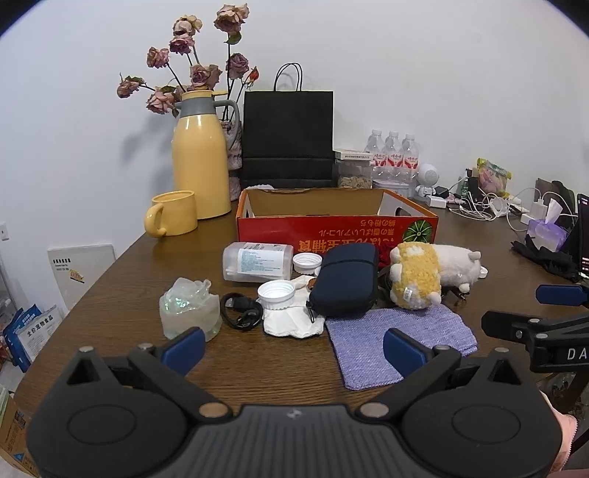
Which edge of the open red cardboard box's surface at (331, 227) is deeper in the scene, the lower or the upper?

Lower

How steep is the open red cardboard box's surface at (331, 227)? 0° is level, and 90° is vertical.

89°

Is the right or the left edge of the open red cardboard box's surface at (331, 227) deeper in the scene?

Right

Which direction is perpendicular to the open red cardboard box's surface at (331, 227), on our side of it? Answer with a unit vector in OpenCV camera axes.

(0.12, 0.39, -0.91)

